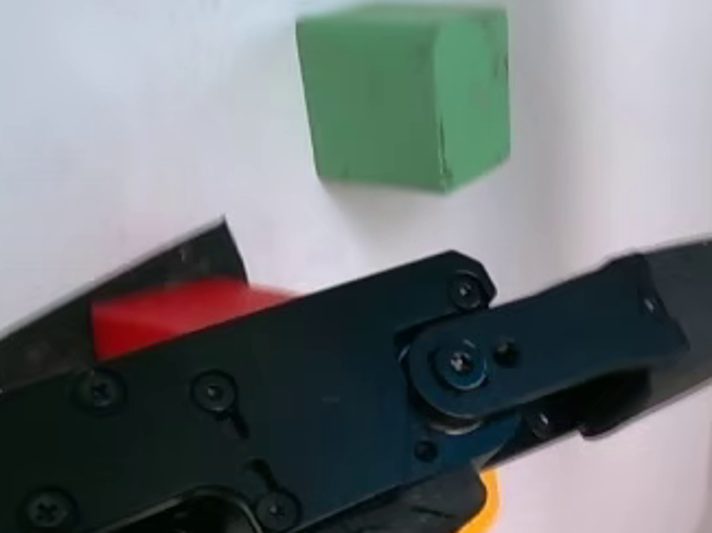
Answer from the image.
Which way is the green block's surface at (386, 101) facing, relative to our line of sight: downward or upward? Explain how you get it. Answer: Normal (right, down, forward): (-0.54, 0.38, -0.75)
Result: down
